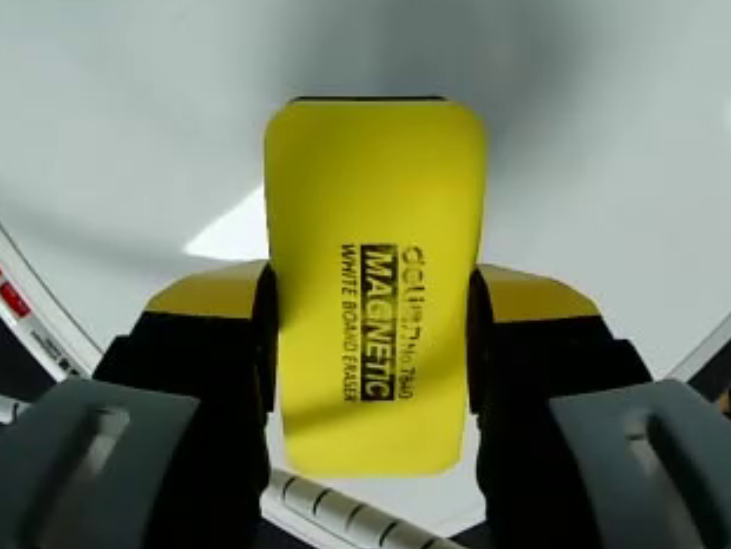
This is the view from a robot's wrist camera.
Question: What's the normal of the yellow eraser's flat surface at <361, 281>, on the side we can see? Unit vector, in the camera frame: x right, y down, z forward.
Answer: [-0.02, 0.35, -0.93]

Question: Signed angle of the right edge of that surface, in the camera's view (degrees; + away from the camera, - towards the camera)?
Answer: -2

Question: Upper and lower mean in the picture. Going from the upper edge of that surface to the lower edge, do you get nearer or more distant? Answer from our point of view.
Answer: more distant

